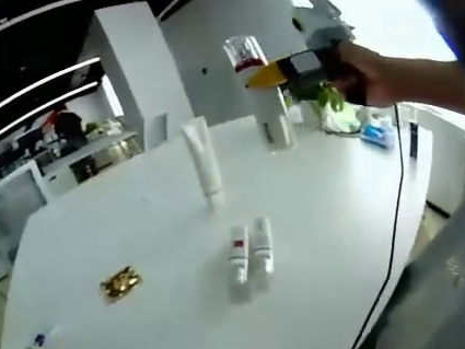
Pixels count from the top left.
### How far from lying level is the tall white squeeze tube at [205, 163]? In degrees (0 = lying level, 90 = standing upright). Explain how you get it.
Ends: upper [191, 119]; lower [217, 209]
Axis, lower to upper (right, down, forward): [-0.19, -0.91, -0.37]
Up: [-0.17, -0.91, -0.37]
Result: 89 deg.

